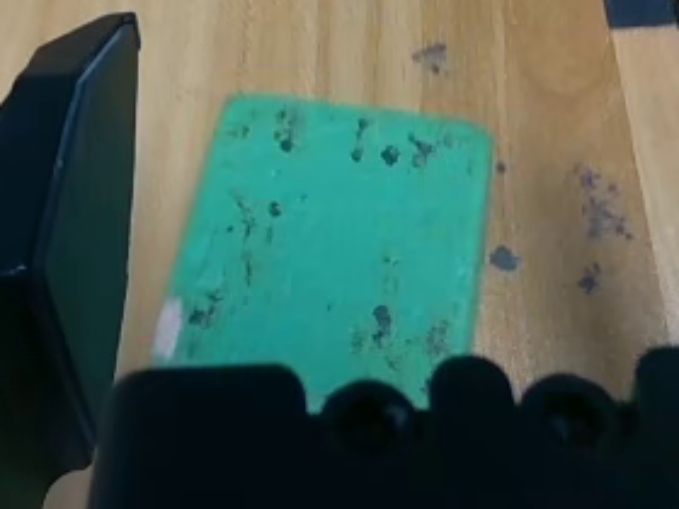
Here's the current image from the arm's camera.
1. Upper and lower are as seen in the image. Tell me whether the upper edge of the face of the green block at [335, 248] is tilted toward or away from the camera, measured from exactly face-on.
away
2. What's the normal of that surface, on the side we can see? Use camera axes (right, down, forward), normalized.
[-0.08, -0.37, -0.93]
